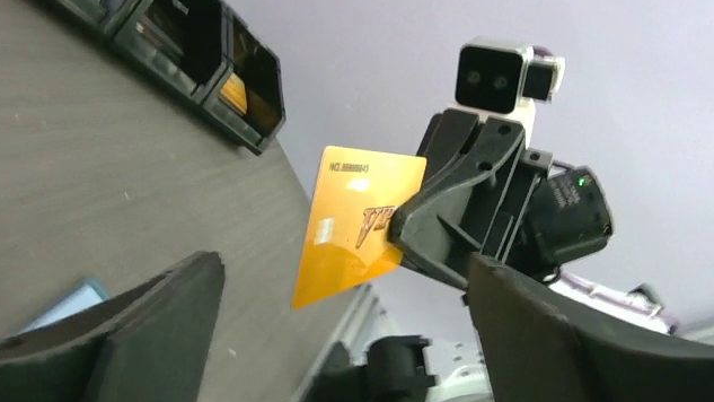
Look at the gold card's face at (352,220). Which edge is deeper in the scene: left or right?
right

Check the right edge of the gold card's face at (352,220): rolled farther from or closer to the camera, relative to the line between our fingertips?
farther

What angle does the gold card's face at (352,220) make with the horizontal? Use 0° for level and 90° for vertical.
40°

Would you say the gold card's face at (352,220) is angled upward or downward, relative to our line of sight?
down

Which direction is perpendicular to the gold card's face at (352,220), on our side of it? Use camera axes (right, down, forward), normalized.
[0.78, 0.21, -0.59]

